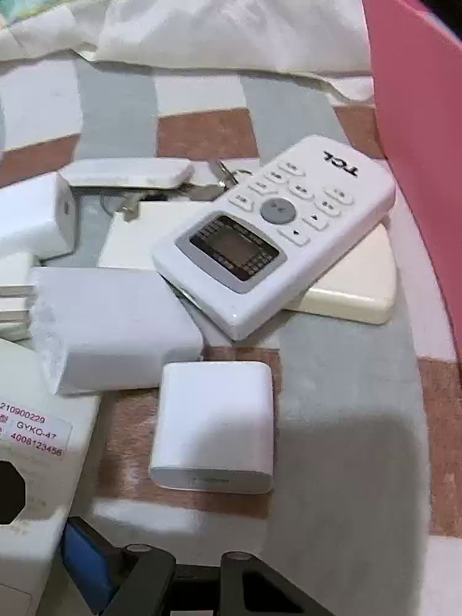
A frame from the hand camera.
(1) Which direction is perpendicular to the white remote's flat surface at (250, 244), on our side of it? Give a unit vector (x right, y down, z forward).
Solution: (-0.11, -0.61, -0.78)
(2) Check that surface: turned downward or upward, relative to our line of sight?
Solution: Up.
